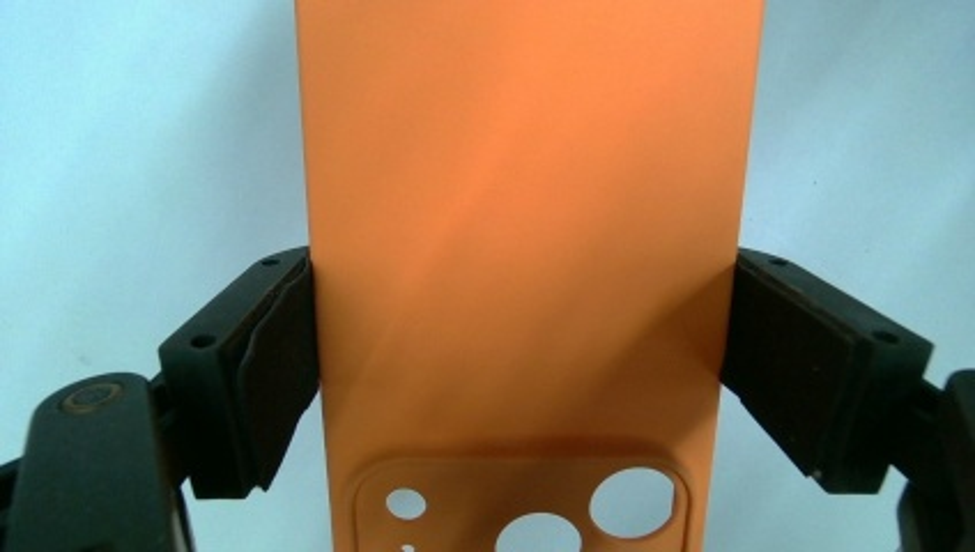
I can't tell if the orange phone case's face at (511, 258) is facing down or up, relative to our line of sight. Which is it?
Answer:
down
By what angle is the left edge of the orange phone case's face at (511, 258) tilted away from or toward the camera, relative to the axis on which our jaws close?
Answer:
toward by 1 degree
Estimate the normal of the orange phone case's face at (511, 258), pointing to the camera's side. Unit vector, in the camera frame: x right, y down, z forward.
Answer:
[0.02, 0.20, -0.98]
